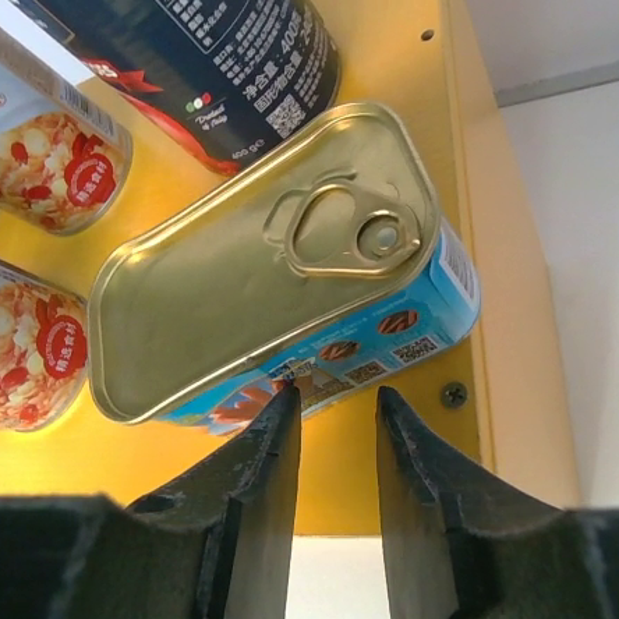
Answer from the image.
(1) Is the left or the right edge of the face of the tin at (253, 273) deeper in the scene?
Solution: Left.
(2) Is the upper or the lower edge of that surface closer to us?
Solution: Lower.
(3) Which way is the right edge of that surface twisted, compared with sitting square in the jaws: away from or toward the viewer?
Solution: Toward.
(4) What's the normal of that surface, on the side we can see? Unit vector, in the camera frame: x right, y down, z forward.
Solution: x=-0.49, y=-0.28, z=-0.82
